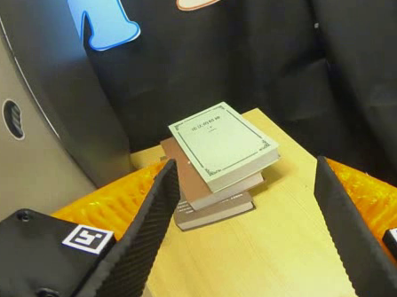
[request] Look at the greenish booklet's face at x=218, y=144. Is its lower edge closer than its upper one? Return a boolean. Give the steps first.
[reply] Normal (right, down, forward): (-0.35, -0.64, -0.68)
Result: True
